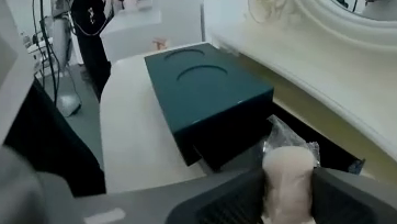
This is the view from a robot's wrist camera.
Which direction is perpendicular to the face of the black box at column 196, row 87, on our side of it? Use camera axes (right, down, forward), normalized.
x=-0.19, y=-0.74, z=-0.65
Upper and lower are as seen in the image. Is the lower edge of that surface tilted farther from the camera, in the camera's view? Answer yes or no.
no
